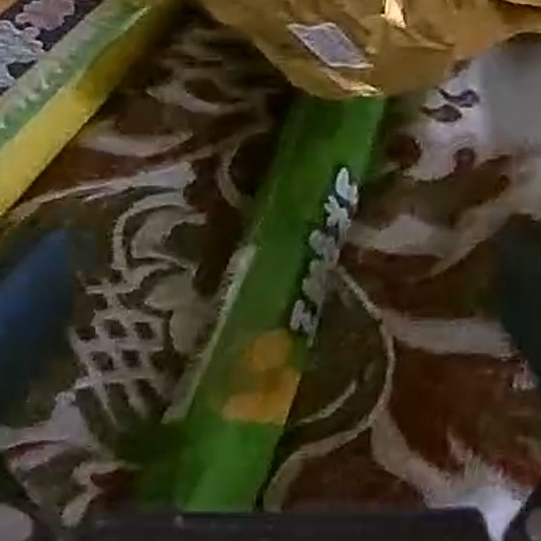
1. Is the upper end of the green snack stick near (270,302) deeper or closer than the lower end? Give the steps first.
Ends: upper (345,84); lower (193,518)
Axis, lower to upper (right, down, forward): (0.28, -0.78, 0.56)
Result: Deeper.
